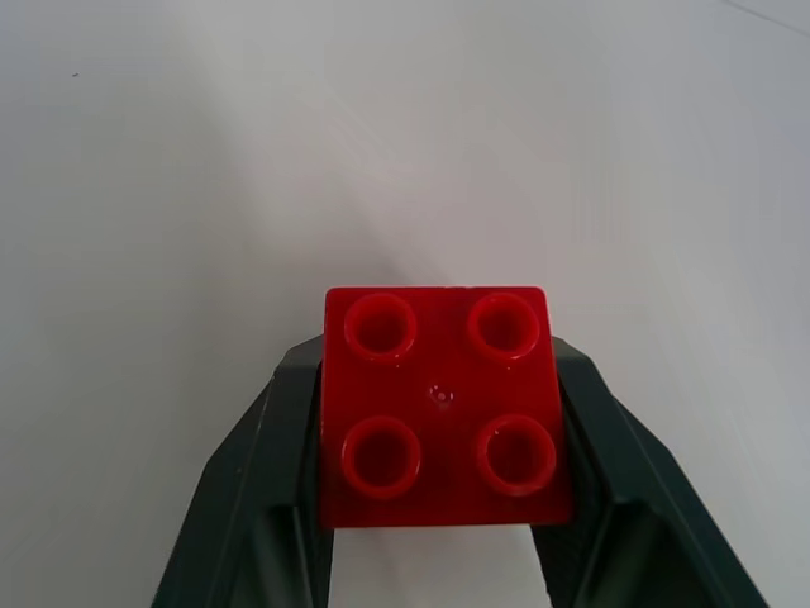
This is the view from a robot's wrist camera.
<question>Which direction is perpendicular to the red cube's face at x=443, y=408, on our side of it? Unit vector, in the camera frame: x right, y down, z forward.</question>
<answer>x=0.04, y=-0.28, z=-0.96</answer>
